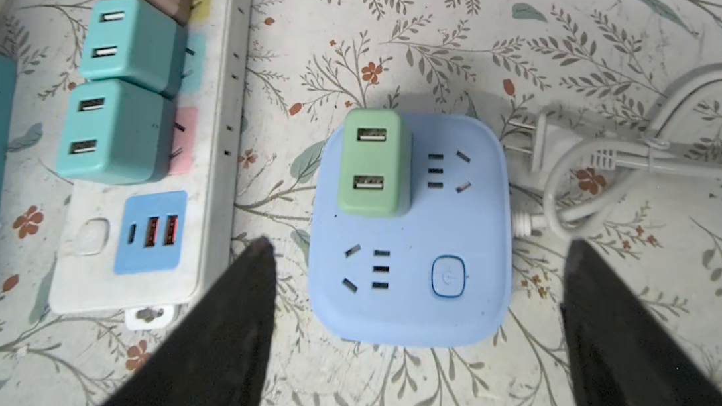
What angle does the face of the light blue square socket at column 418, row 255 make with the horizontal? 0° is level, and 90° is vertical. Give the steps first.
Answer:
Normal (right, down, forward): [-0.20, -0.06, -0.98]
Up: [-0.21, -0.05, -0.98]
Result: 1°.
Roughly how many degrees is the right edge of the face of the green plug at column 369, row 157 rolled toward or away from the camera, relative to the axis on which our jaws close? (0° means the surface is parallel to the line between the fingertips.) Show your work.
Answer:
Normal (right, down, forward): [-0.17, -0.01, -0.99]
Line between the fingertips: [0.99, 0.02, -0.11]
Result: 3° toward.
